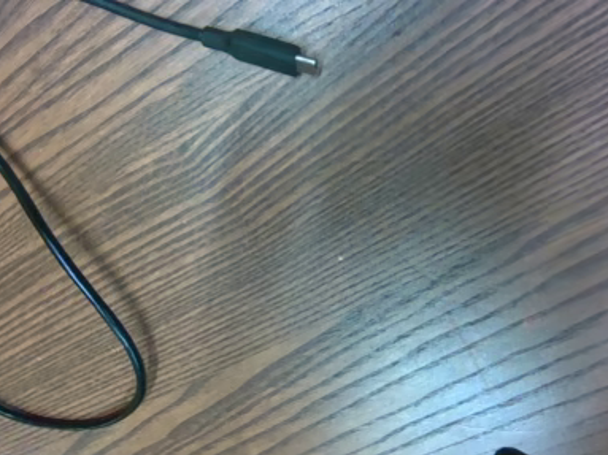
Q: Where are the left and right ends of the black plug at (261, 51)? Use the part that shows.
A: (201, 33) and (319, 69)
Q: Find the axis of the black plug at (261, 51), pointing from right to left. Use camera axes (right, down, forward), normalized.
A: (-0.94, -0.34, 0.05)
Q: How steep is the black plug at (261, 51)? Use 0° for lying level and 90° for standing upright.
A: 2 degrees
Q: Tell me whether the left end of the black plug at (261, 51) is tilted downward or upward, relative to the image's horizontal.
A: Up
